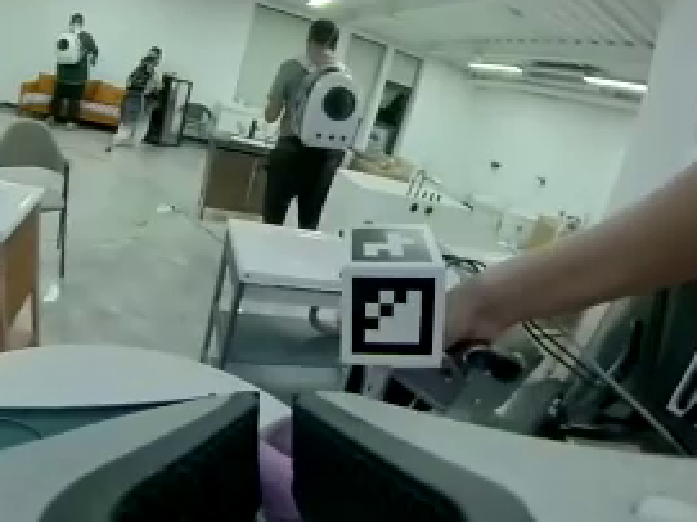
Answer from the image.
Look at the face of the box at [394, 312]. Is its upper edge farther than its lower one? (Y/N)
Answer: N
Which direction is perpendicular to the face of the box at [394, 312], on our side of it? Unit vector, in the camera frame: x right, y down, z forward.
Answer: [-0.04, 0.17, -0.98]
